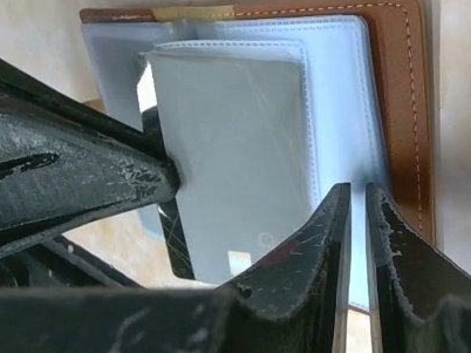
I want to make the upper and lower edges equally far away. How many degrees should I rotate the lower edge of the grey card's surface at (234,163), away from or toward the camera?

Turn it toward the camera by 24 degrees

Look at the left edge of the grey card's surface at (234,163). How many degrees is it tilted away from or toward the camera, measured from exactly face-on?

Away by 34 degrees

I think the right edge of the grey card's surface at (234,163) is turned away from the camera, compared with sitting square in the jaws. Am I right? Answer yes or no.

No

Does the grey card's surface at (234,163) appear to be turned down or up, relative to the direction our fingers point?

Up

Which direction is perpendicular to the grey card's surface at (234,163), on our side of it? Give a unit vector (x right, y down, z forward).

x=-0.52, y=0.37, z=-0.77

